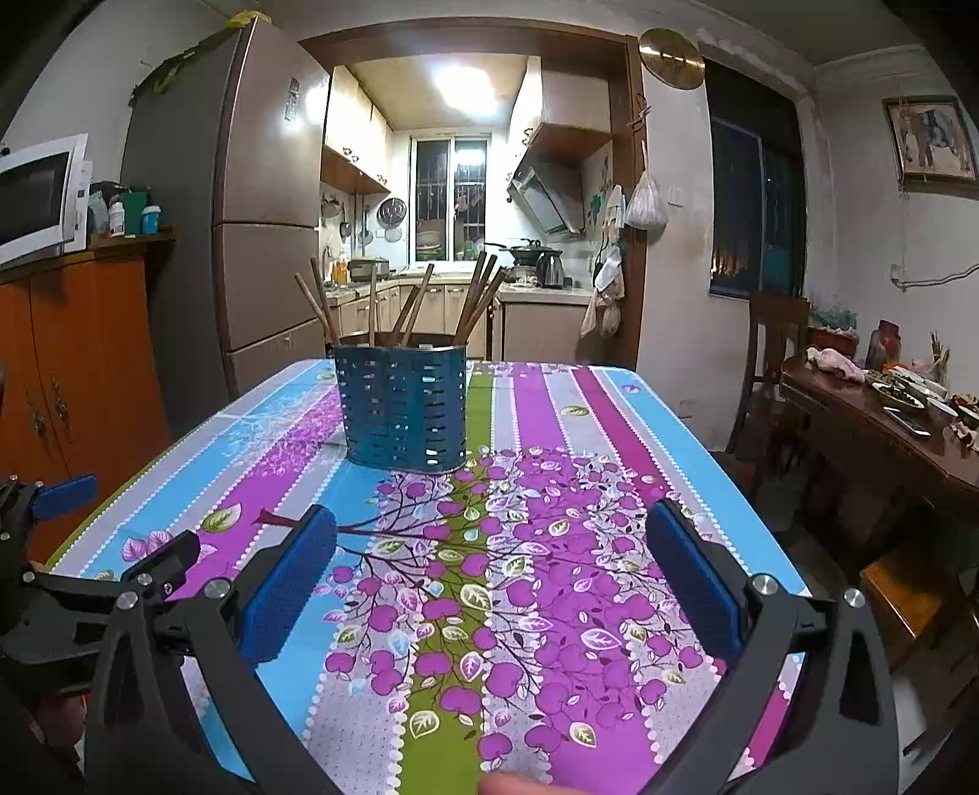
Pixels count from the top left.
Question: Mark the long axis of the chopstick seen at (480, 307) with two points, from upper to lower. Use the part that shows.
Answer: (505, 268) and (456, 346)

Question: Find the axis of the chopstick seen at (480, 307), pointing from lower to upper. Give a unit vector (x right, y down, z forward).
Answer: [0.52, -0.75, -0.41]

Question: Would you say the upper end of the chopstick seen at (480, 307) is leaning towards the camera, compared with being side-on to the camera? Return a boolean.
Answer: True

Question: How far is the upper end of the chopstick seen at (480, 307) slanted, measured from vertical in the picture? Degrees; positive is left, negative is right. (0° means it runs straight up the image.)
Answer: -32

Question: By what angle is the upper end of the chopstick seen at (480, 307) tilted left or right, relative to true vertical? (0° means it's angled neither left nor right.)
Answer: Right by 30°.

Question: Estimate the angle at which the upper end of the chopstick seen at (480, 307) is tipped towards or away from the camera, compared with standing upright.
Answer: Towards by 8°.

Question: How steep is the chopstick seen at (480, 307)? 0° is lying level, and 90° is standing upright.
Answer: 59°.

